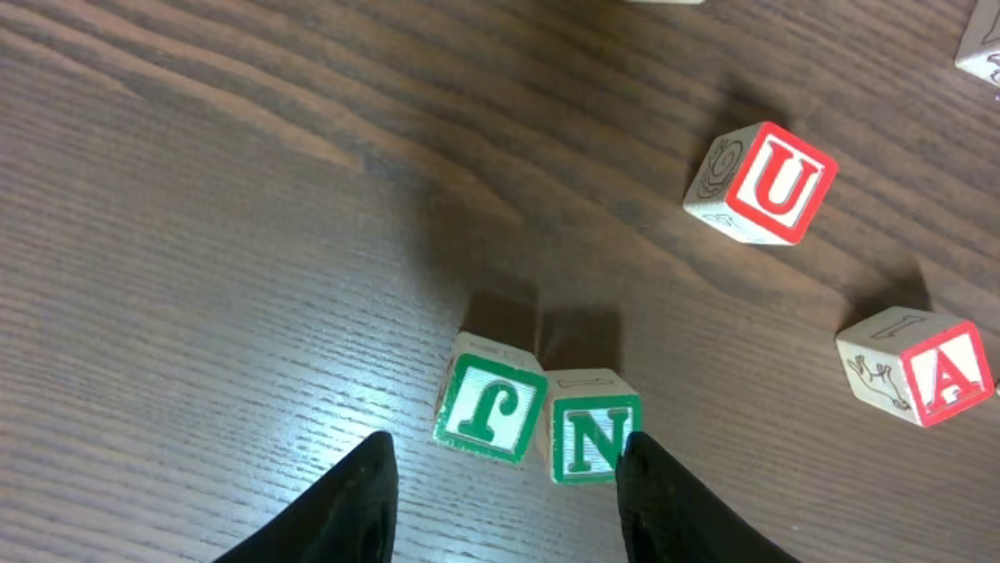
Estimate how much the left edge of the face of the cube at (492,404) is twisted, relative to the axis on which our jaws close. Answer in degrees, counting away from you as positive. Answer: -5
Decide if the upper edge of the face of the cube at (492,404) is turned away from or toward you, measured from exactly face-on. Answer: Toward
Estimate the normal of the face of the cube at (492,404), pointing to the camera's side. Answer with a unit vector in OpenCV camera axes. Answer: x=0.08, y=0.12, z=-0.99
